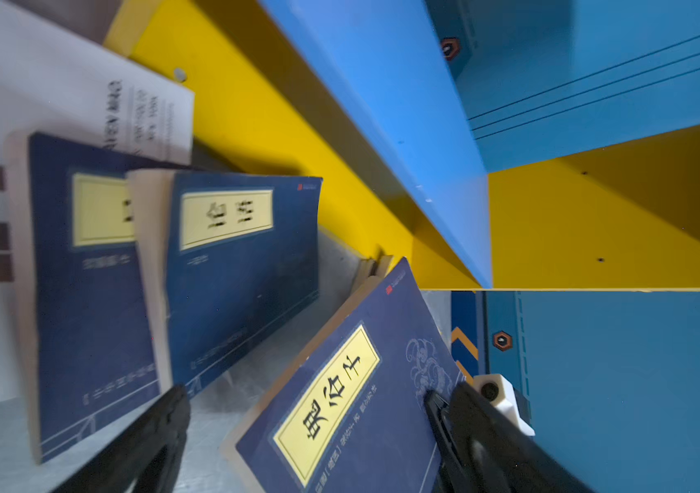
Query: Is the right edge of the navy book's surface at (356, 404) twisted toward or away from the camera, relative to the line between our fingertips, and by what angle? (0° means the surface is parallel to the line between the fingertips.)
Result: 39 deg away.
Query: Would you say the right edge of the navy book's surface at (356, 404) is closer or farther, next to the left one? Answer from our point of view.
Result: Farther.
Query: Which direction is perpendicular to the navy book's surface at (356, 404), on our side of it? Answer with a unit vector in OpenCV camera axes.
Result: (0.71, -0.25, -0.66)
